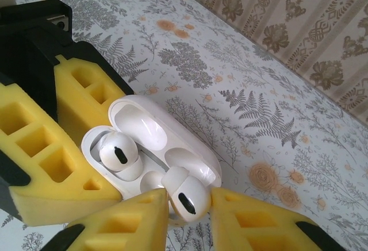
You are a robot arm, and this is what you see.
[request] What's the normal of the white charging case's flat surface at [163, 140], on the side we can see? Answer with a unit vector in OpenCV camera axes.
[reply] (-0.28, 0.48, -0.83)
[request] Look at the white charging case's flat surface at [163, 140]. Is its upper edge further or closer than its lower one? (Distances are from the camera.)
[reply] closer
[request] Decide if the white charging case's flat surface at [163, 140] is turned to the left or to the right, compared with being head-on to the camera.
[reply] left
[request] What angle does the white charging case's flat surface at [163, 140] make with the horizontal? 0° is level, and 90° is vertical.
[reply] 71 degrees
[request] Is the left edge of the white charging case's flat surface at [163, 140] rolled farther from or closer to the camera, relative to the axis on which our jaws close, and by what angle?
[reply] 16 degrees farther
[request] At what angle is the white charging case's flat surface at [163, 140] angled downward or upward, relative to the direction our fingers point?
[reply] 2 degrees down
